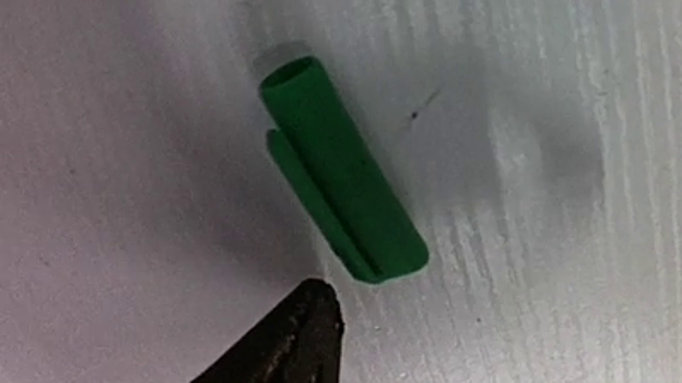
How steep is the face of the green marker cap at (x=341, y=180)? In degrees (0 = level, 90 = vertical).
2 degrees
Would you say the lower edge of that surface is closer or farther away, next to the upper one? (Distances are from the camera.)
farther away
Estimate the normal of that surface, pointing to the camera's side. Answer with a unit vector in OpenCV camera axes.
x=0.14, y=0.44, z=-0.89
